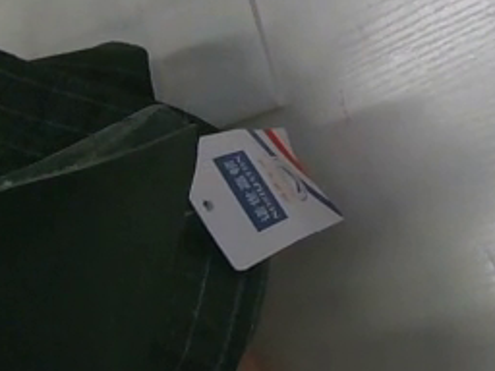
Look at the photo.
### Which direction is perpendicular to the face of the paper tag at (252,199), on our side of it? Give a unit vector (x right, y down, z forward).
x=0.65, y=-0.48, z=-0.59

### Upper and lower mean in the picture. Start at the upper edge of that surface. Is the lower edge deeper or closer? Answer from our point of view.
closer

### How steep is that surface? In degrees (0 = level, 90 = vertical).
90 deg

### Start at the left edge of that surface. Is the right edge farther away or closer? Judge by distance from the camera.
farther away

